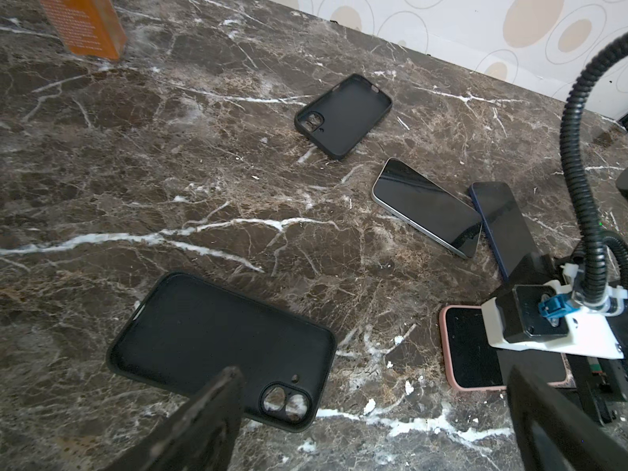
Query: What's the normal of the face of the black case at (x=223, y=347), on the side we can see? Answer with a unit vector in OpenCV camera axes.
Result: (0.11, -0.42, -0.90)
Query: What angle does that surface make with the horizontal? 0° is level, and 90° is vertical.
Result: 1 deg
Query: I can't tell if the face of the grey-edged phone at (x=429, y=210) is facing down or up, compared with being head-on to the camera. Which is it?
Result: up
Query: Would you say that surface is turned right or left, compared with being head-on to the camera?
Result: right
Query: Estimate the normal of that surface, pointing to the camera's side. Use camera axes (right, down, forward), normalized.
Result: (0.13, -0.41, -0.90)
